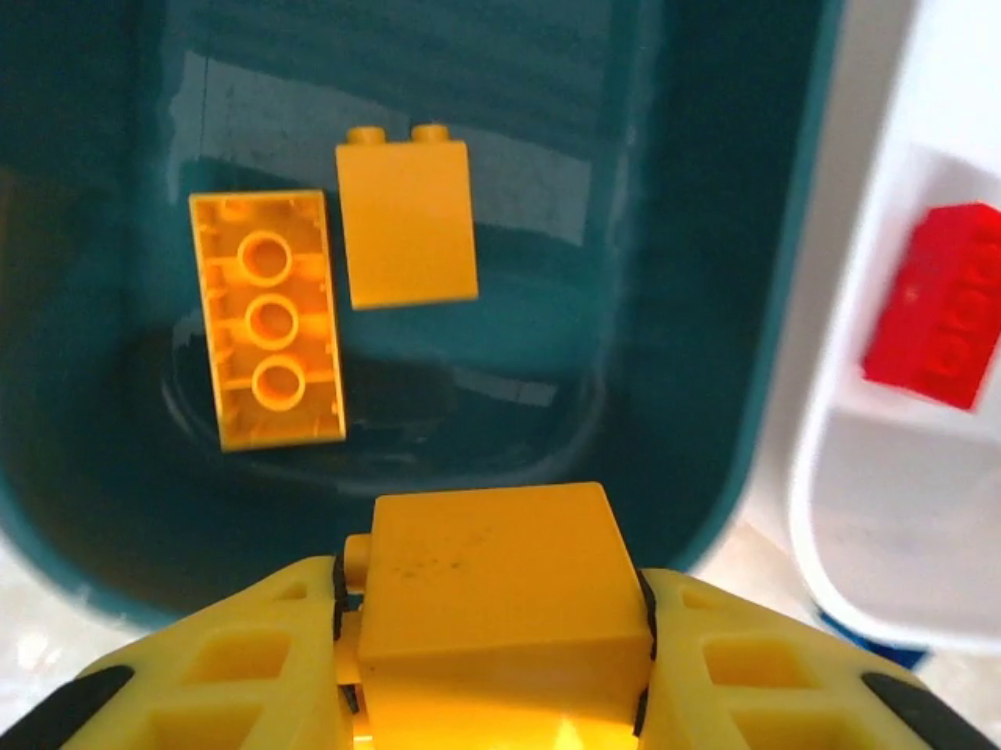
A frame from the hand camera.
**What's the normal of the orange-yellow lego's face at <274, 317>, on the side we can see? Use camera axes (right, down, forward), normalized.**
(0.20, 0.14, -0.97)

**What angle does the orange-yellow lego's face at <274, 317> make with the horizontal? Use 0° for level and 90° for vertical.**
1°

